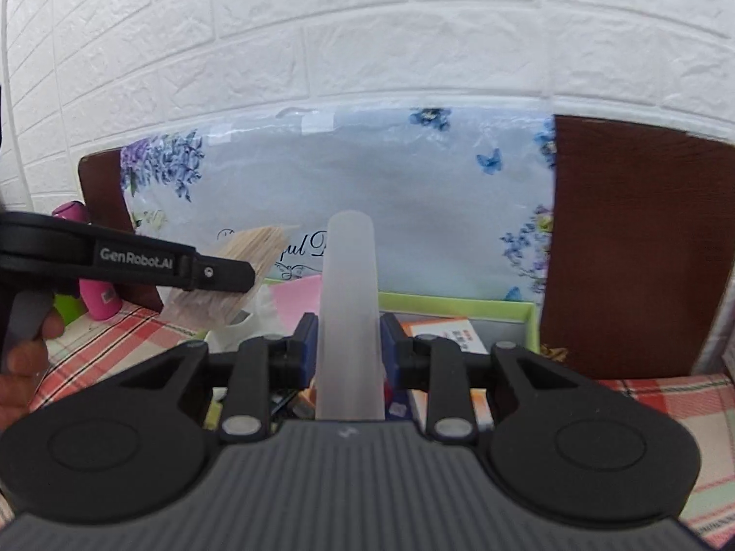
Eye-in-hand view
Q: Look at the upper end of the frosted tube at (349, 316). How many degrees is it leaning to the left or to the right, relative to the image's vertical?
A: 1° right.
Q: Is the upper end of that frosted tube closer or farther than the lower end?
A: Farther.
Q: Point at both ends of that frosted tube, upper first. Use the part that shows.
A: (350, 210) and (348, 420)
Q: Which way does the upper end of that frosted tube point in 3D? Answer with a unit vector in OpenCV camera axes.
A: (-0.03, -0.74, 0.67)
